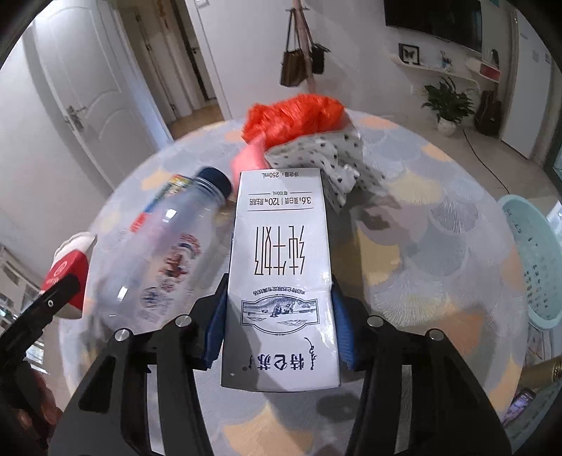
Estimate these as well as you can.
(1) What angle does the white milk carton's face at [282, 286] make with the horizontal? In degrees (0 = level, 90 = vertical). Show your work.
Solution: Normal (right, down, forward): x=-0.04, y=-0.48, z=-0.87
Up: x=-0.19, y=-0.55, z=-0.81
Result: 10 deg
